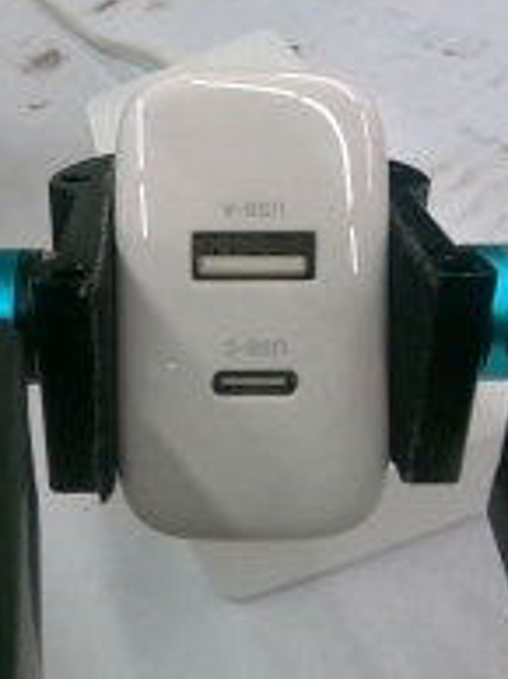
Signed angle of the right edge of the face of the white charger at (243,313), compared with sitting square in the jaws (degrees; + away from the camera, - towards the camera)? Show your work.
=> Normal (right, down, forward): x=-0.01, y=0.17, z=-0.99
Line between the fingertips: x=0.99, y=0.00, z=0.11
Result: -7
